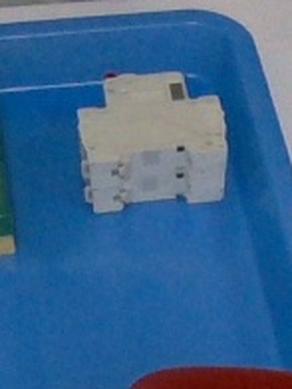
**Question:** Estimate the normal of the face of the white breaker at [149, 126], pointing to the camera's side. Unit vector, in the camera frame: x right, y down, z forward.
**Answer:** (-0.01, -0.71, -0.70)

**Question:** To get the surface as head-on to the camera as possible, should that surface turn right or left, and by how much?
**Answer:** 0 degrees

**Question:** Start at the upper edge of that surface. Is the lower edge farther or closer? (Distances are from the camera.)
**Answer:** closer

